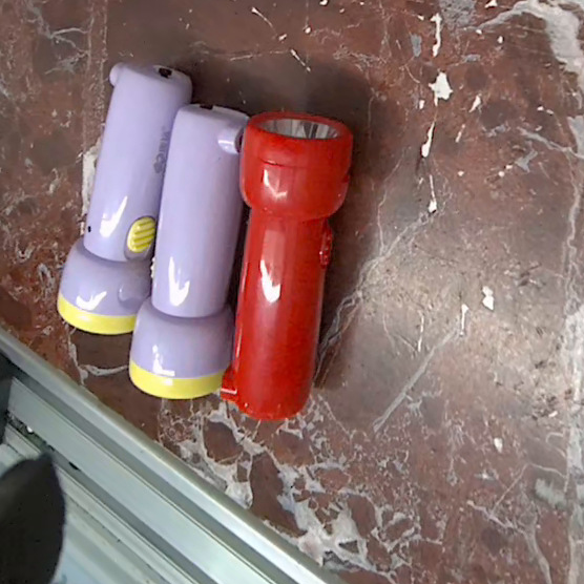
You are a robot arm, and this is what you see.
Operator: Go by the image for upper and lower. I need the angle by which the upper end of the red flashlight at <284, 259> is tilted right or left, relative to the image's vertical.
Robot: 5° right
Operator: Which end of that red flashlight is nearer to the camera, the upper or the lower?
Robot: the upper end
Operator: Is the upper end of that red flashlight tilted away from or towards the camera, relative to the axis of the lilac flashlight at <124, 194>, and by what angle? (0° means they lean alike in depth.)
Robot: 7° towards the camera
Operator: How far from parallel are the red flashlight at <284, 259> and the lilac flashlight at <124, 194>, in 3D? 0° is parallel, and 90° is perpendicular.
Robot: 10°
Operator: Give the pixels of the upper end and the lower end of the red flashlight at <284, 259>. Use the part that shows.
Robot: <296, 113> and <270, 419>
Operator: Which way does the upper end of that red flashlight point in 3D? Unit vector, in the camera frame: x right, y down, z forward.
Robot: x=0.07, y=-0.87, z=-0.48
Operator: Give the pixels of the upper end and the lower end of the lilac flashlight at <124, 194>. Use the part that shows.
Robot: <148, 63> and <97, 333>
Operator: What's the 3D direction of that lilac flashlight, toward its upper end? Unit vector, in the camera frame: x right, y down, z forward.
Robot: x=0.20, y=-0.91, z=-0.37
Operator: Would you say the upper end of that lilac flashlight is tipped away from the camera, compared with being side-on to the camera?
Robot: nope
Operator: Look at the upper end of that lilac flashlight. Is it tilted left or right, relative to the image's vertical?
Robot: right
